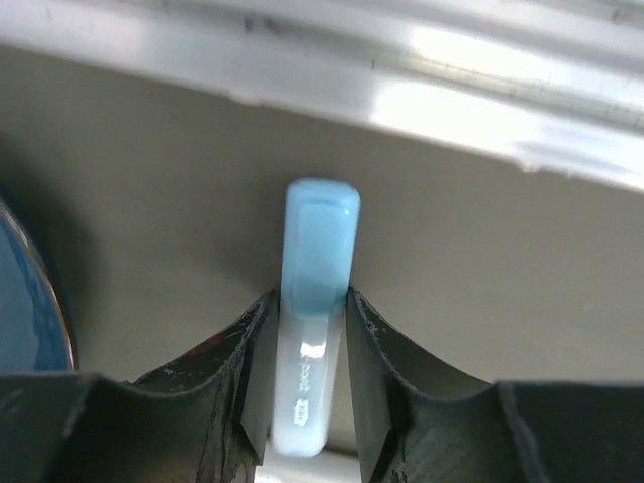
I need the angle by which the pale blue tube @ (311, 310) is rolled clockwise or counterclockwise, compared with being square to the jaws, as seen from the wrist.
5 degrees clockwise.
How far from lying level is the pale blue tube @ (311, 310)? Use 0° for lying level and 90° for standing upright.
0 degrees.
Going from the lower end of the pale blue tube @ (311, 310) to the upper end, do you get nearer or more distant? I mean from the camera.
Nearer.
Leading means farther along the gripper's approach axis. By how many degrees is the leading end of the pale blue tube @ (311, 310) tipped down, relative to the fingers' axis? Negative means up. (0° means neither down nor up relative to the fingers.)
-61
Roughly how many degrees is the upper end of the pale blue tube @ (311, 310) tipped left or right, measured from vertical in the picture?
6 degrees right.
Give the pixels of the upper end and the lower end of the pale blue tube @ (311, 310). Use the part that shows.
(324, 179) and (297, 456)
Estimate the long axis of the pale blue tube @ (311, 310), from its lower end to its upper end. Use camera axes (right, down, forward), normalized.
x=0.09, y=-0.93, z=-0.35
